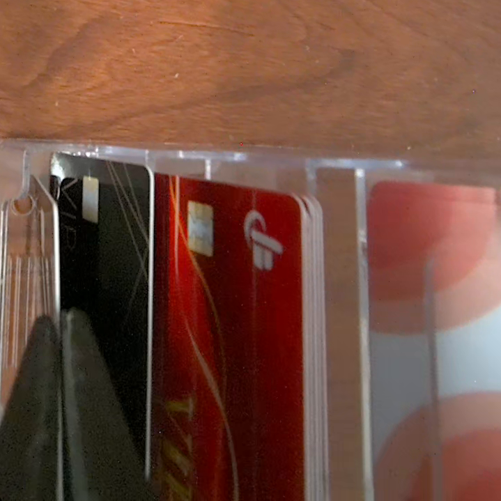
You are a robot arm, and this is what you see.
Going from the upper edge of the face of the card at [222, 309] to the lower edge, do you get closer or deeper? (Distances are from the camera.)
Deeper.
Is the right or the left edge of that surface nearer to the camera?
The right edge.
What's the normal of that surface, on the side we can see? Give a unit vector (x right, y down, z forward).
x=-0.57, y=0.13, z=-0.81
